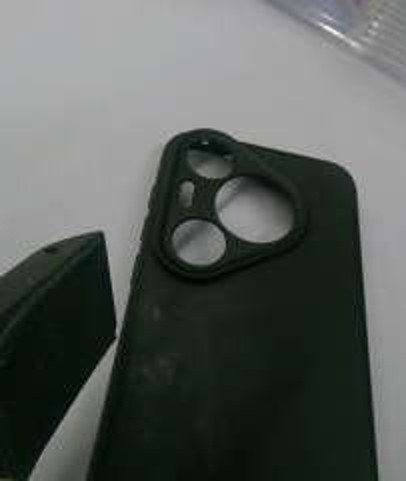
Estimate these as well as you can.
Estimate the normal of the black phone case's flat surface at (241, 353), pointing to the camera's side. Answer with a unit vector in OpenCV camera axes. x=0.12, y=-0.49, z=-0.86
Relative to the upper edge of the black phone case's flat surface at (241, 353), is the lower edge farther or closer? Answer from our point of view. Closer
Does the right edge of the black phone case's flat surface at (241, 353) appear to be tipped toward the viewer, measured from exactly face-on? No
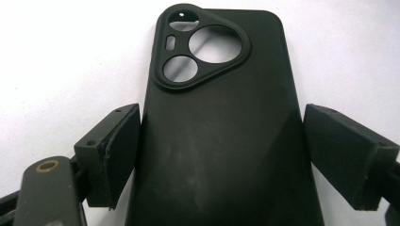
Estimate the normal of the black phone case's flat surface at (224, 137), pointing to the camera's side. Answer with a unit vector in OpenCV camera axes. x=-0.01, y=-0.39, z=-0.92
